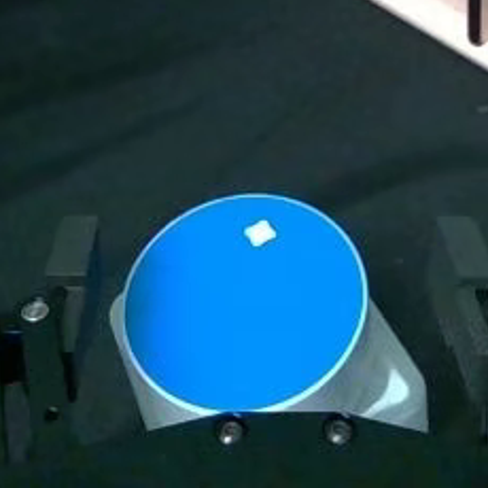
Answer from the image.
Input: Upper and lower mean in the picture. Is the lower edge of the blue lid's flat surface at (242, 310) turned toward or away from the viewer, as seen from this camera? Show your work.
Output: Normal (right, down, forward): (-0.16, -0.58, -0.80)
Result: toward the viewer
